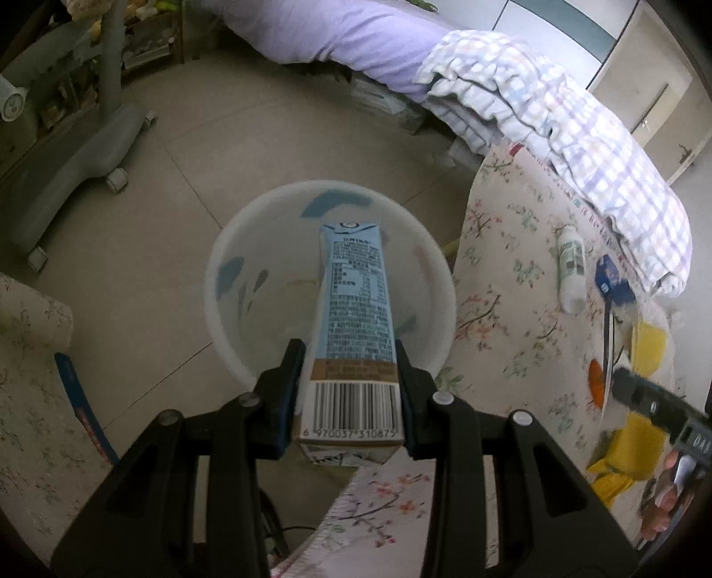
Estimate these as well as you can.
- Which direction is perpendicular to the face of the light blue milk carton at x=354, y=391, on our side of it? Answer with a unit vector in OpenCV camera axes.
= x=0.07, y=-0.76, z=-0.65
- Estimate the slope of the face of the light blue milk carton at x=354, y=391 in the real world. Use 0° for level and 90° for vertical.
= 27 degrees
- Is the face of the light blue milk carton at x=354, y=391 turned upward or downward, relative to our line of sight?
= up
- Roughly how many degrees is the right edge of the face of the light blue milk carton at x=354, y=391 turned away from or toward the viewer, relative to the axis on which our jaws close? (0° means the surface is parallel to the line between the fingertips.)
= away by 2 degrees
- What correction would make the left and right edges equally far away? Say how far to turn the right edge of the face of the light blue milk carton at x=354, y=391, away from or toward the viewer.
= turn it toward the viewer by 4 degrees
